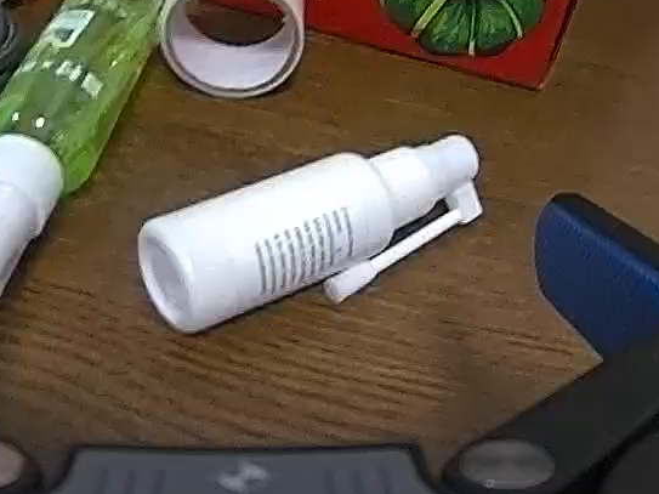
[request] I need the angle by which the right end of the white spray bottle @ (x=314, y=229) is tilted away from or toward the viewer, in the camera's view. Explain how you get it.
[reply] Ends: right (x=482, y=164); left (x=144, y=287)
Axis, left to right (right, down, forward): x=0.76, y=-0.29, z=0.58
Result: 37° away from the viewer
